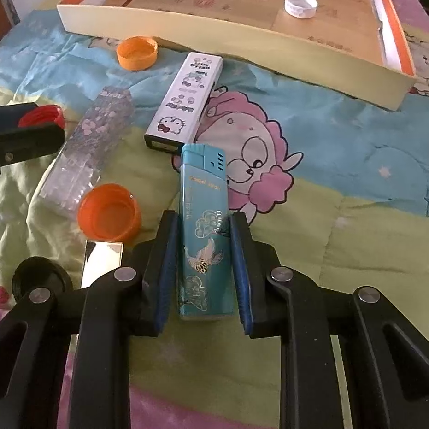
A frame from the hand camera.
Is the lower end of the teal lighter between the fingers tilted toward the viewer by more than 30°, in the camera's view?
no
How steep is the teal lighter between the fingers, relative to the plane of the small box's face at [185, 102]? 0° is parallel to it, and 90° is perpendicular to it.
2°
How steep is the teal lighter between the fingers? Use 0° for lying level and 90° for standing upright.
3°
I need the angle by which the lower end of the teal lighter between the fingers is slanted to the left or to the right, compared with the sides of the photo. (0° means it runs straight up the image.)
right by 2°
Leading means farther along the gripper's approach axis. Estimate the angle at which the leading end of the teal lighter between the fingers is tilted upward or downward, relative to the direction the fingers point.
up by 43°
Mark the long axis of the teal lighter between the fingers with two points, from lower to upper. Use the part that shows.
[208, 319] and [202, 143]
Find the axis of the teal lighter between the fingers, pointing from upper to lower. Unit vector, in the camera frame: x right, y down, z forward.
x=0.05, y=0.95, z=-0.32
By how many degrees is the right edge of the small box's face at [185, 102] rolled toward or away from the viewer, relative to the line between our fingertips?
toward by 2°
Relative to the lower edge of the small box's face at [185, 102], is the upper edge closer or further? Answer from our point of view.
further
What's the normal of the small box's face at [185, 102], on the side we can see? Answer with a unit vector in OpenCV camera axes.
x=0.00, y=-0.35, z=-0.94
